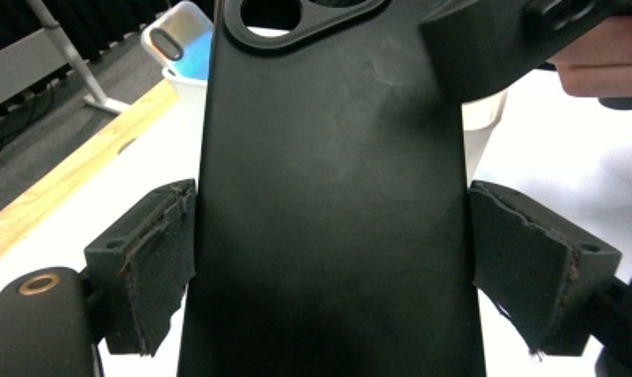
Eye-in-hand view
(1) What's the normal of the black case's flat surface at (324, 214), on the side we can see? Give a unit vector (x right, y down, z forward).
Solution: [0.07, -0.15, -0.99]
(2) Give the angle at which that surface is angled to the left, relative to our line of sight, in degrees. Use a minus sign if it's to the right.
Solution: -5
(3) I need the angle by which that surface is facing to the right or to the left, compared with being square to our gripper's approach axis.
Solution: to the right by 1 degree
